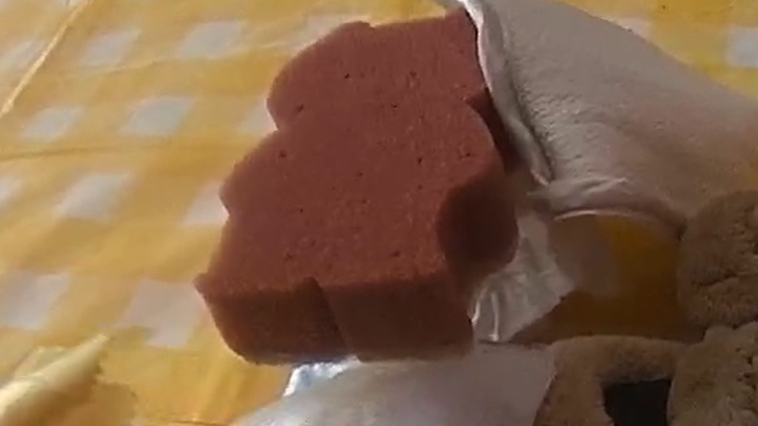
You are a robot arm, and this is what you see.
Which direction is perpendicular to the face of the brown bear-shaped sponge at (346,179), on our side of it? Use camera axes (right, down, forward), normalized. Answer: (-0.26, -0.70, -0.66)
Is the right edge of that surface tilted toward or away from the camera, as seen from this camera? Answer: Toward the camera.
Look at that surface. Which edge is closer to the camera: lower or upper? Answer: The lower edge.
